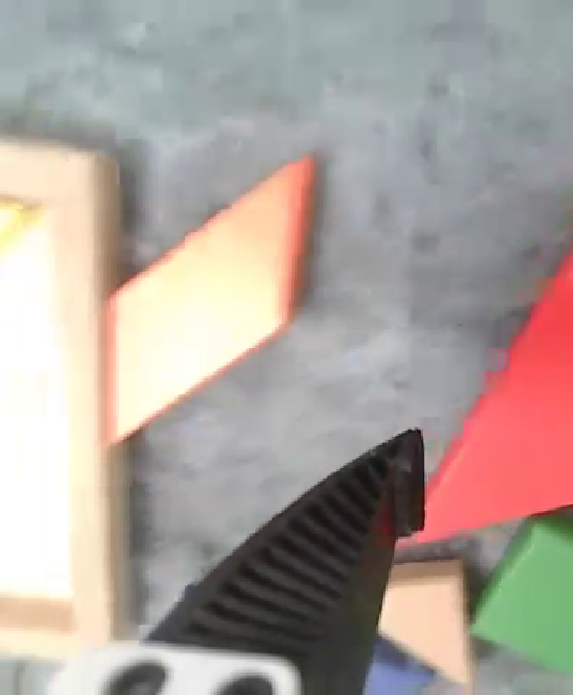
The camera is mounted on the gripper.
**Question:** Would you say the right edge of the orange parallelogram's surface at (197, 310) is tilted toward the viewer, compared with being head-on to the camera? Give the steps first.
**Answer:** Normal (right, down, forward): (-0.29, 0.32, -0.90)
Result: yes

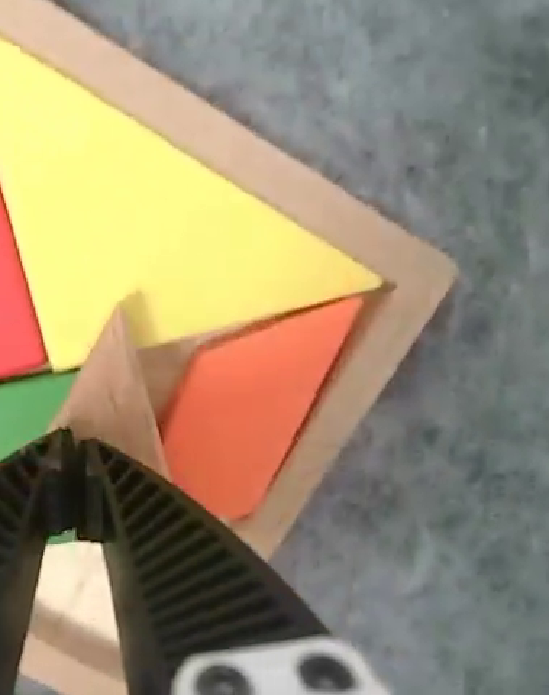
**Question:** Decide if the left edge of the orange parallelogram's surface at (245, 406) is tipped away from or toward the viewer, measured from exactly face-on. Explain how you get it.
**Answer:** Normal (right, down, forward): (0.25, 0.19, -0.95)
Result: toward the viewer

